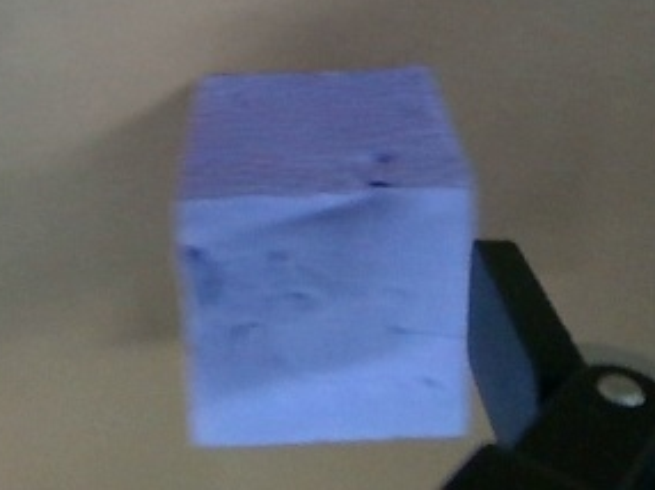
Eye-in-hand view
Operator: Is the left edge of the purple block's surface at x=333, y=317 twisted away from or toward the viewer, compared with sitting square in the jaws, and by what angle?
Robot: 0°
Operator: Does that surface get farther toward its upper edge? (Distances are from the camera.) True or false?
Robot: false
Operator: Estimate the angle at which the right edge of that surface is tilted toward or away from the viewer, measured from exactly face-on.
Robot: 4° away
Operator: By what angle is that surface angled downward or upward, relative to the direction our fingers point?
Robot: 10° down
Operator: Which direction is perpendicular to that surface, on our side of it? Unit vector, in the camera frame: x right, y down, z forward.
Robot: x=0.06, y=0.56, z=-0.83
